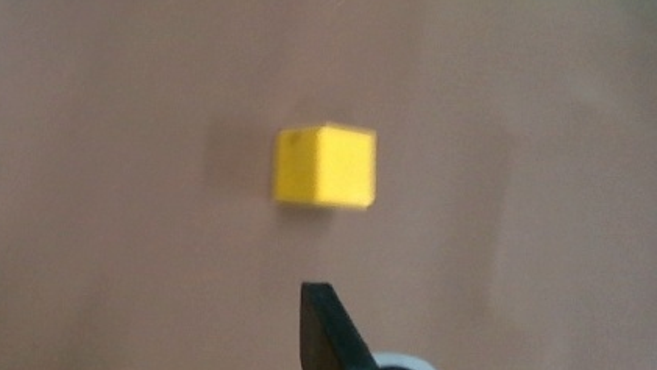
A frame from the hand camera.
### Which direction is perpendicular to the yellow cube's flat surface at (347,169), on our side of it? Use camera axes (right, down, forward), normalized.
[0.67, -0.01, -0.74]

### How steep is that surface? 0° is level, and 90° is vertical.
1 degree.

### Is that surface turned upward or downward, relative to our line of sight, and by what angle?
Upward by 3 degrees.

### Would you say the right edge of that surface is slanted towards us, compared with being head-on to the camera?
Nope.

